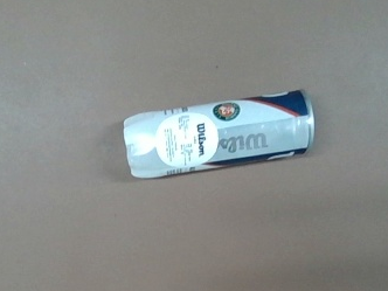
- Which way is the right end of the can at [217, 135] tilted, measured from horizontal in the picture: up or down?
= Up
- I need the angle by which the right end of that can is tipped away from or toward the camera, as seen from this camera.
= 8 deg away from the camera
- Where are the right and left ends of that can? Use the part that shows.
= [313, 118] and [126, 152]
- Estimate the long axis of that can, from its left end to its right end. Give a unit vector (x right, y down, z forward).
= x=0.98, y=-0.17, z=0.08
